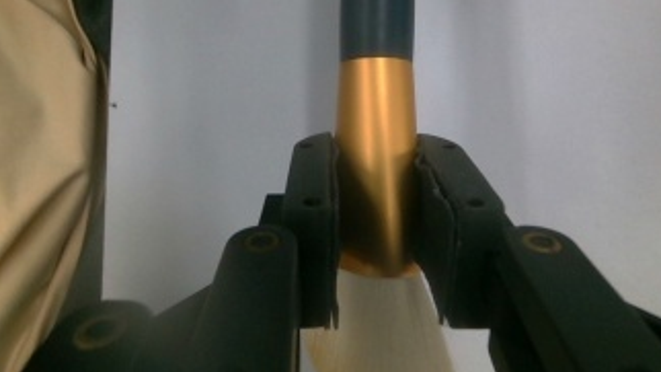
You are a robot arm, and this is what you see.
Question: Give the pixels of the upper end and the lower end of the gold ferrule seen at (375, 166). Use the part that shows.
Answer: (374, 58) and (376, 276)

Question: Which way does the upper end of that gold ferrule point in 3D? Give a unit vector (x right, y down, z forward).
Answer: [-0.01, -1.00, -0.06]

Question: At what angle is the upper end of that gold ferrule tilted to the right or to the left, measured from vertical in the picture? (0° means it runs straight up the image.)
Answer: 0 degrees

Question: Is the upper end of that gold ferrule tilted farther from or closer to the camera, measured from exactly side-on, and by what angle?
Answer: Closer to the camera by 1 degree

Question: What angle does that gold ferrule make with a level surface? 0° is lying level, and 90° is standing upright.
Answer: 3 degrees

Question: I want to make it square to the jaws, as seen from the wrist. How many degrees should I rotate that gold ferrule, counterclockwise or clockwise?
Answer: Turn it clockwise by 1 degree

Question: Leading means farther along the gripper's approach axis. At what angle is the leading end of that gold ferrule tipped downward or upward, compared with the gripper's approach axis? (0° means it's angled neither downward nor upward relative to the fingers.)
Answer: Upward by 70 degrees

